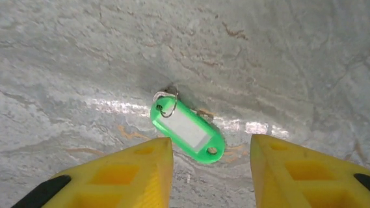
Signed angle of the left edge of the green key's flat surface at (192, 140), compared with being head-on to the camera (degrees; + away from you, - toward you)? 11
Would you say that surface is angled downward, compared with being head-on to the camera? yes
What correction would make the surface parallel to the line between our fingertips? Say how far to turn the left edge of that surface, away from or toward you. turn it toward me by 7°
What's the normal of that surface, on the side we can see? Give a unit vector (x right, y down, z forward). x=-0.20, y=0.34, z=-0.92
